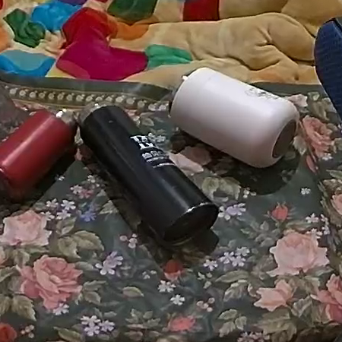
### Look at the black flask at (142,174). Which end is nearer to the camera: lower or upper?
The lower end.

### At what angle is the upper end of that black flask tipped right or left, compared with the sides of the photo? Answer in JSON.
{"direction": "left", "degrees": 39}

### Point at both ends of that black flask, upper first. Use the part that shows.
(92,107) and (195,237)

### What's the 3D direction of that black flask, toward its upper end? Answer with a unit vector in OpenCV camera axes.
[-0.53, -0.64, 0.56]

